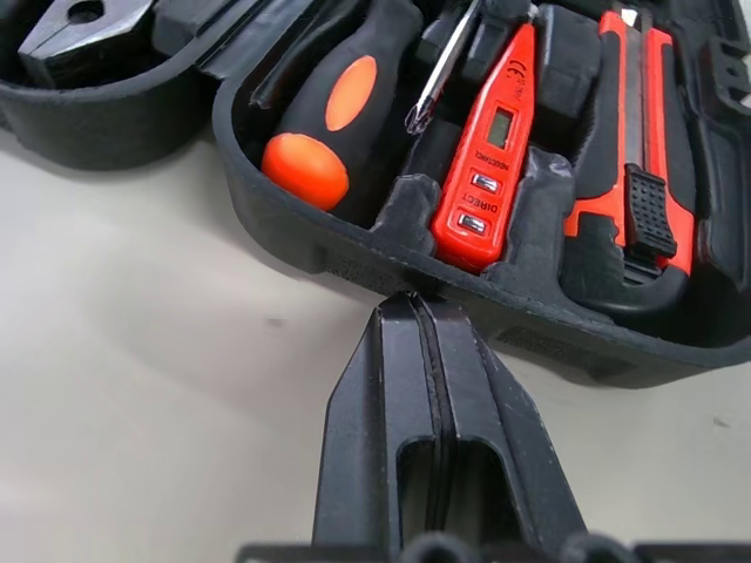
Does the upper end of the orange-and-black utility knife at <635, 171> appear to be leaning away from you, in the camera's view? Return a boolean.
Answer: true
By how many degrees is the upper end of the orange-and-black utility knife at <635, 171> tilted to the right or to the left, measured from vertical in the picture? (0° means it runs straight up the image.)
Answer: 2° to the right
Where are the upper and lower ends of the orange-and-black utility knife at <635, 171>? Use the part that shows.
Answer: <641, 1> and <629, 320>
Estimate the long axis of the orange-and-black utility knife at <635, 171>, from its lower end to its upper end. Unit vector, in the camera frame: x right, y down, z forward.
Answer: x=0.31, y=-0.81, z=0.49
